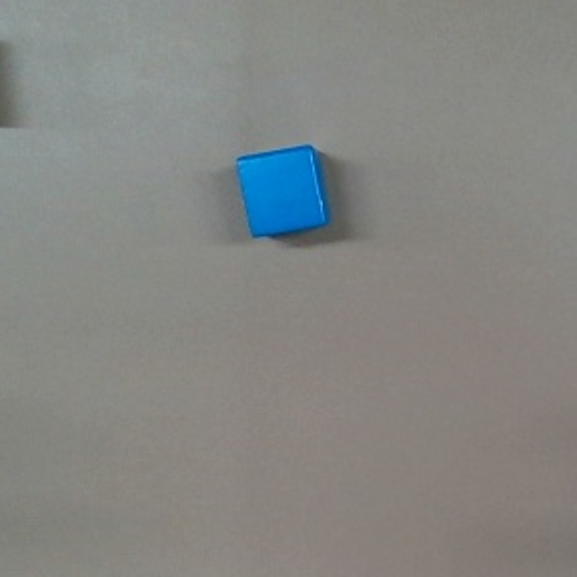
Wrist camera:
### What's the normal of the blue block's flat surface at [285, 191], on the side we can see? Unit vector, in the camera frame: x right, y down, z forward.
x=-0.16, y=0.09, z=-0.98

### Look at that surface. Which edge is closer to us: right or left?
Right

